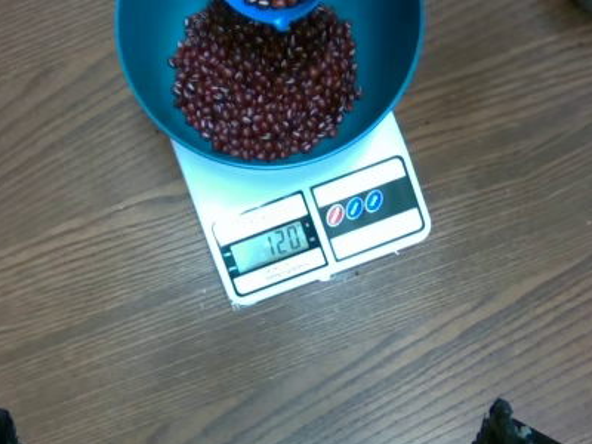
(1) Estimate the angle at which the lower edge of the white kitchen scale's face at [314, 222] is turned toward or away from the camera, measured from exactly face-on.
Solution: toward by 2 degrees
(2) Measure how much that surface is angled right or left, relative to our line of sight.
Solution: right by 7 degrees
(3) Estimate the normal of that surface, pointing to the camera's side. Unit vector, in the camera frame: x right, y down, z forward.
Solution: (0.09, -0.03, -1.00)
